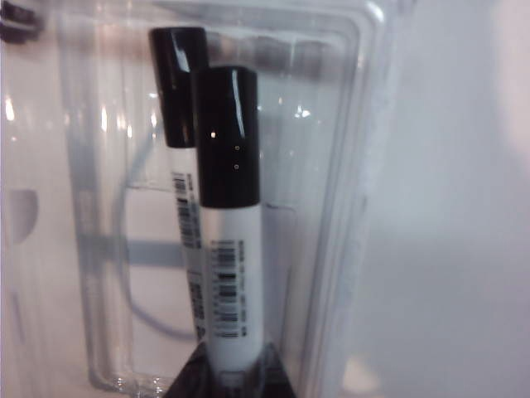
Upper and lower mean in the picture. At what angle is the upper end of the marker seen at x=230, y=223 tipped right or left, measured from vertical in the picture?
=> 2 deg left
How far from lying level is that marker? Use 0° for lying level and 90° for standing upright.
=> 17 deg
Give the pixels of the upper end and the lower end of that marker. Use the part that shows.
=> x=225, y=66 and x=235, y=388
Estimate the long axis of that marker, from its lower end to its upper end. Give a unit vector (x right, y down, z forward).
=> (-0.03, -1.00, -0.02)
